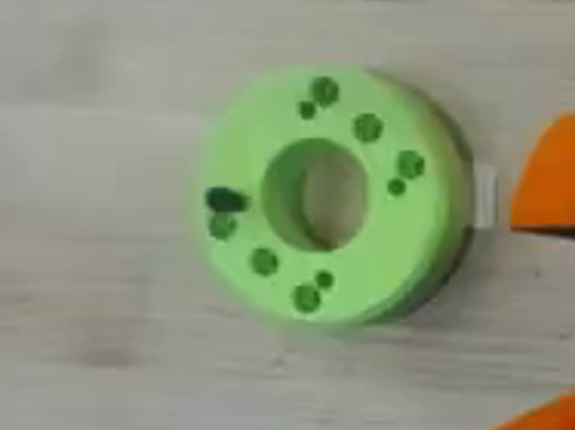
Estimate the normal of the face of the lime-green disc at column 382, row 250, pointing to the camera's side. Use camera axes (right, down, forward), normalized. (-0.55, -0.07, -0.83)
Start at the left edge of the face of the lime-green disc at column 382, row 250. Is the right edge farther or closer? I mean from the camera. closer
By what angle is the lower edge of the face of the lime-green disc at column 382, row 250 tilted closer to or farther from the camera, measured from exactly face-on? closer to the camera by 3 degrees
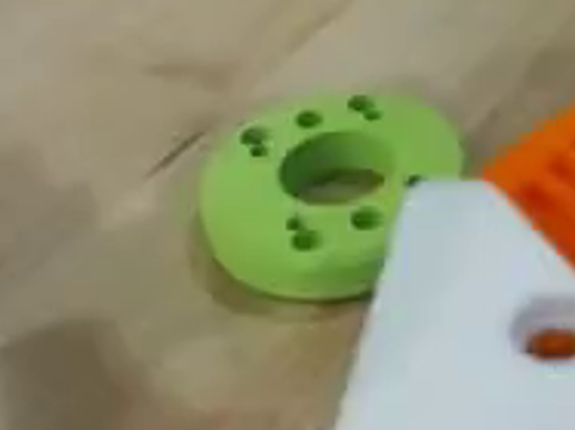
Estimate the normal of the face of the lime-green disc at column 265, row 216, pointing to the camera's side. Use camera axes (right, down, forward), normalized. (-0.17, -0.71, -0.68)
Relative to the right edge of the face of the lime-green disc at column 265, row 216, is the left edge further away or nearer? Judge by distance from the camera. further away
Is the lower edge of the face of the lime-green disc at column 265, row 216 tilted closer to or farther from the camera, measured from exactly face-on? closer to the camera
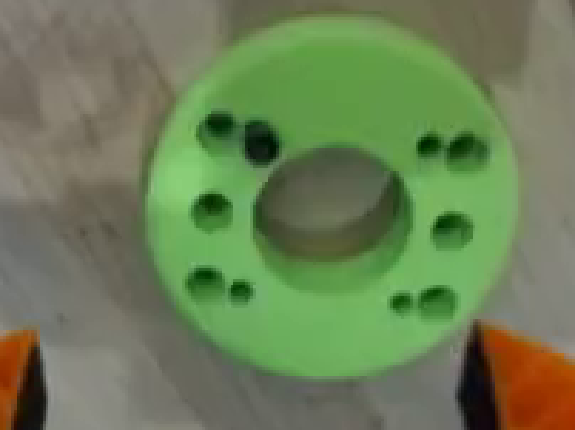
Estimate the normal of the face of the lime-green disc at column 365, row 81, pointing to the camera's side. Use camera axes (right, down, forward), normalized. (0.05, 0.35, -0.94)
